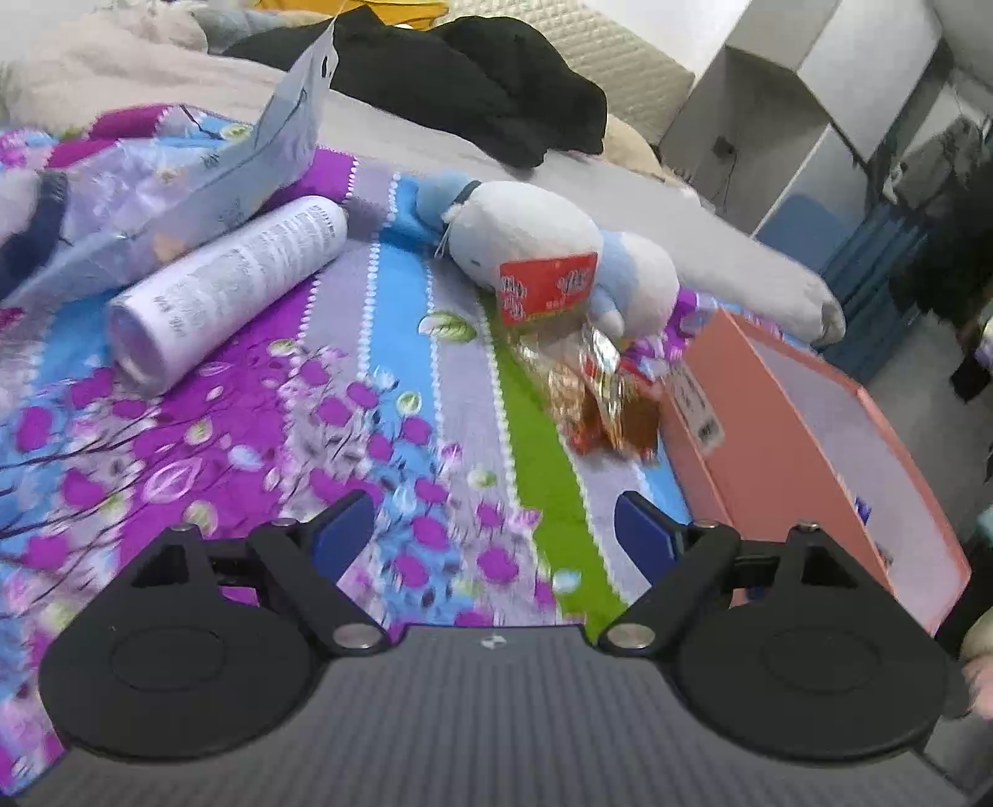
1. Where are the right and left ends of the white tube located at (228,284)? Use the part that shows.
(345,212) and (119,368)
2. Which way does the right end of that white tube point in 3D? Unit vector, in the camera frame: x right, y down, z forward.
x=0.23, y=-0.60, z=0.76
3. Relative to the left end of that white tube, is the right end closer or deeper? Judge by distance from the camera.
Deeper.
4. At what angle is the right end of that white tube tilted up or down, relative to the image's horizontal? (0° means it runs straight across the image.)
Up by 35°.
